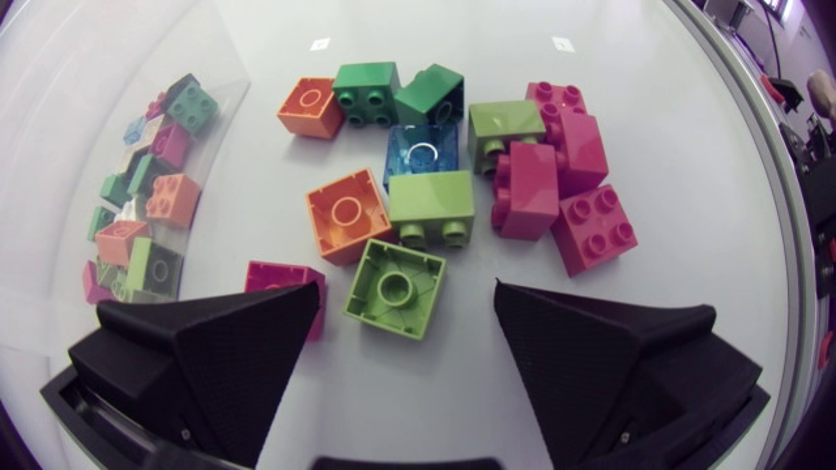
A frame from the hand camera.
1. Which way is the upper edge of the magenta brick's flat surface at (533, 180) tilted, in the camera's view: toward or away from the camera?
away
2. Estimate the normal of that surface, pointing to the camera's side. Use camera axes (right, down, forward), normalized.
(-0.12, -0.31, -0.94)
